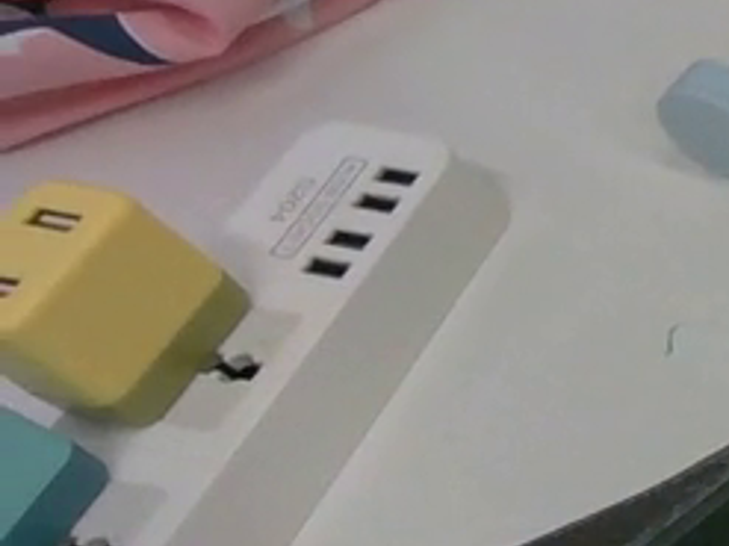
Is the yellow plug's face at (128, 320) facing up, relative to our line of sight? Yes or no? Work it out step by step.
Normal (right, down, forward): x=0.71, y=0.20, z=-0.68
Result: No
